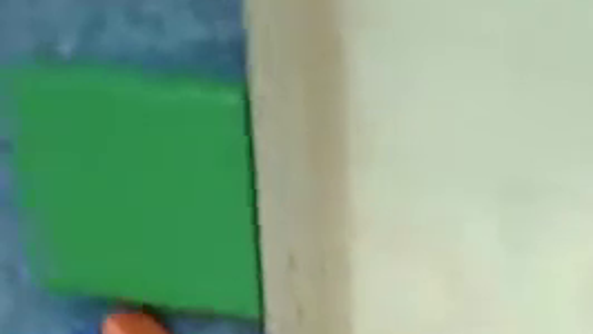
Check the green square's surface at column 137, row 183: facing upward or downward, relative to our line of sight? Downward.
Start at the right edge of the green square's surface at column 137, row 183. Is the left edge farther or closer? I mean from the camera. Farther.
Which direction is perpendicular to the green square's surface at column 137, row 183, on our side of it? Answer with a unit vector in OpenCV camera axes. [-0.44, 0.27, -0.86]
